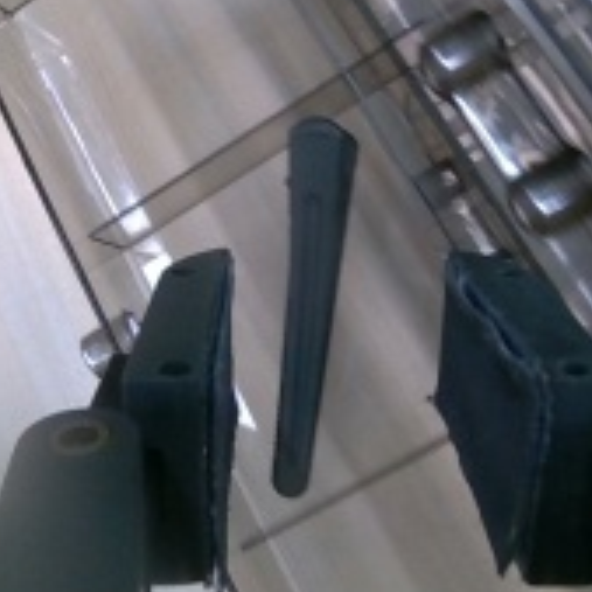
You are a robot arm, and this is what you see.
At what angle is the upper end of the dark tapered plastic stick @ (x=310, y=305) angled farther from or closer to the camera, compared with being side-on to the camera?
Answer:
closer to the camera by 7 degrees
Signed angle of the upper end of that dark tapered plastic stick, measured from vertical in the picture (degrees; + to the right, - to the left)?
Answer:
6
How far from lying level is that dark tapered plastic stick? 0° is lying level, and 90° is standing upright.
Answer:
12 degrees
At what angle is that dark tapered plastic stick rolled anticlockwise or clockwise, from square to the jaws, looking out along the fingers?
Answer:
clockwise by 6 degrees
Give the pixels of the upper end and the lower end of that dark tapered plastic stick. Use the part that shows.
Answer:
(x=331, y=118) and (x=288, y=496)
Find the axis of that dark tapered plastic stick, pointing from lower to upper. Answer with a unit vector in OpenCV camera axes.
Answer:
(0.11, -0.99, -0.11)
